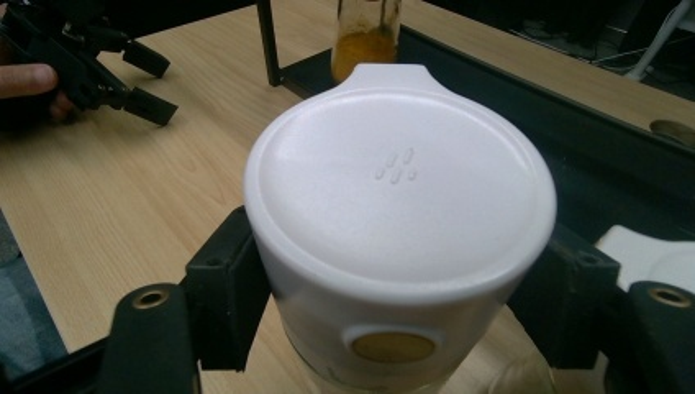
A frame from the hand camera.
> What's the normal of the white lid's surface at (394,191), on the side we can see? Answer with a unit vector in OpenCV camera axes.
[-0.01, -0.60, -0.80]
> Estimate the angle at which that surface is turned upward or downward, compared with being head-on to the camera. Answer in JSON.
{"direction": "up", "degrees": 38}
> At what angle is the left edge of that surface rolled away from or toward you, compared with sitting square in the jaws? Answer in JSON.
{"direction": "away", "degrees": 1}
